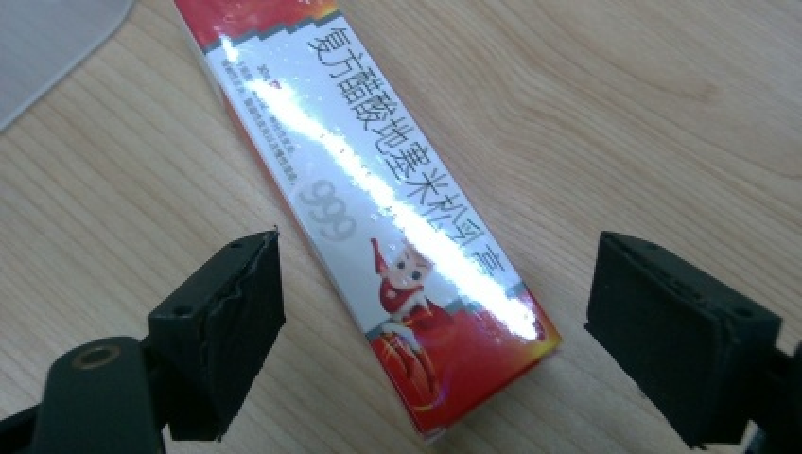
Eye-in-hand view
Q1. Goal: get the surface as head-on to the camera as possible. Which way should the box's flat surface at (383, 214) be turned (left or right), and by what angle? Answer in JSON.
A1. {"turn": "right", "degrees": 2}

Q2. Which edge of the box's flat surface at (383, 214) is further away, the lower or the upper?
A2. Upper.

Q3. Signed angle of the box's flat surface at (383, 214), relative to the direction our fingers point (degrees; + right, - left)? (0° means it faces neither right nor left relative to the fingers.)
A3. 0

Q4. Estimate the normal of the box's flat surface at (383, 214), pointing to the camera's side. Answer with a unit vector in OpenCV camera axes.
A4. [0.01, -0.22, -0.98]

